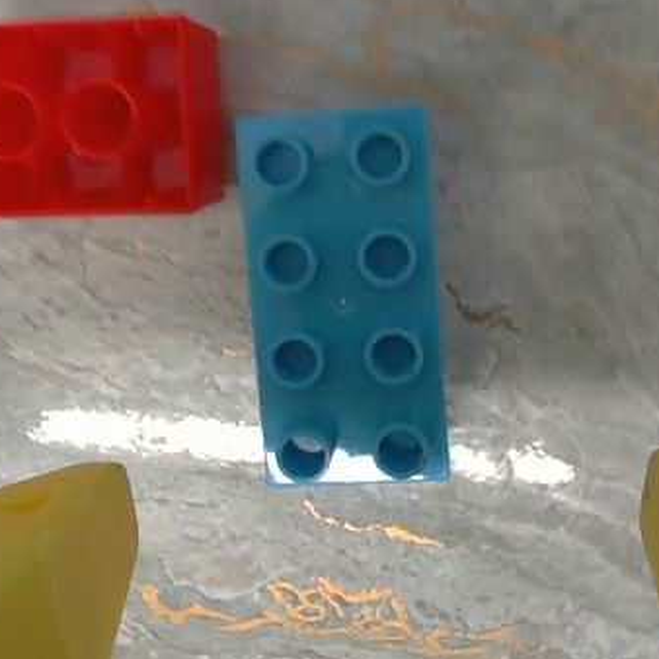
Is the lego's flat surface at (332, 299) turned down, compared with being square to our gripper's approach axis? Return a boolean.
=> false
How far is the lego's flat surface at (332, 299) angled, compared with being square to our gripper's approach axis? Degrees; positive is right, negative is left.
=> -3
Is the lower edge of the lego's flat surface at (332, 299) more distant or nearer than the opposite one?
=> more distant
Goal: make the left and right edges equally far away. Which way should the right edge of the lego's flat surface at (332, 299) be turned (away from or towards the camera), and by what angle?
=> turn it away from the camera by 7°
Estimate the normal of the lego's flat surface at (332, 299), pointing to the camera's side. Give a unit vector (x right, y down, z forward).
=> x=-0.12, y=0.25, z=-0.96
